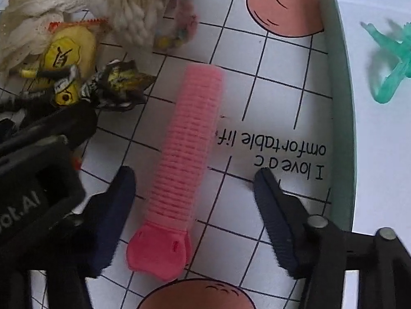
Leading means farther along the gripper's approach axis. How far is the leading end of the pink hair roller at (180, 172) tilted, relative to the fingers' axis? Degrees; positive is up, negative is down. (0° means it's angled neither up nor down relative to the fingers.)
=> 56
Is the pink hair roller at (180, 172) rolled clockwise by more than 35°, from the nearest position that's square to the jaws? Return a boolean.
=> false
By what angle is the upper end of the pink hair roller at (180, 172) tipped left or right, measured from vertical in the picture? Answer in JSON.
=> {"direction": "right", "degrees": 16}
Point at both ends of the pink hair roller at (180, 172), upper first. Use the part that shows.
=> (209, 65) and (150, 277)
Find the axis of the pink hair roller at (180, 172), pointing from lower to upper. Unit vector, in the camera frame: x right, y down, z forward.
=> [0.25, -0.96, 0.14]
